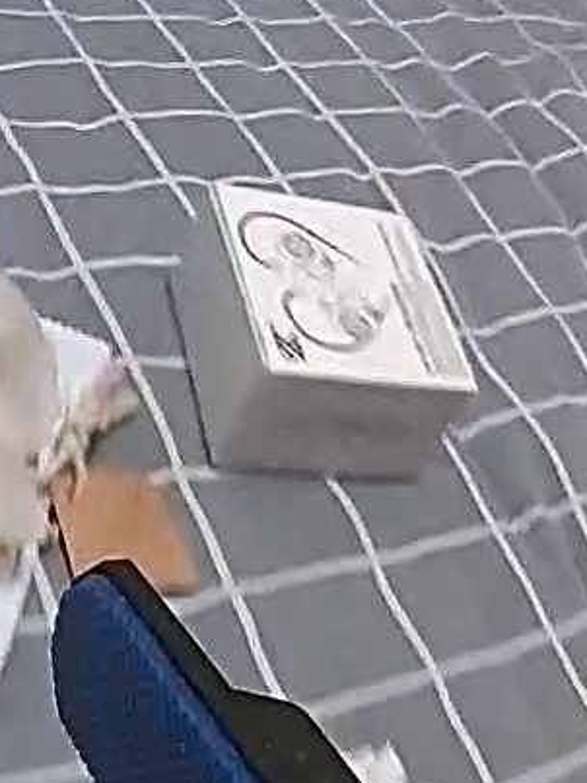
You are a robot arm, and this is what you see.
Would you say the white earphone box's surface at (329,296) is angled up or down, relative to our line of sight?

up

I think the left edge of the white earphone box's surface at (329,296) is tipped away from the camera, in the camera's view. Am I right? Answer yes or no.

no

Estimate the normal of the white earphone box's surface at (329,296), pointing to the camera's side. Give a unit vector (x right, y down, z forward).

(0.42, -0.63, -0.65)

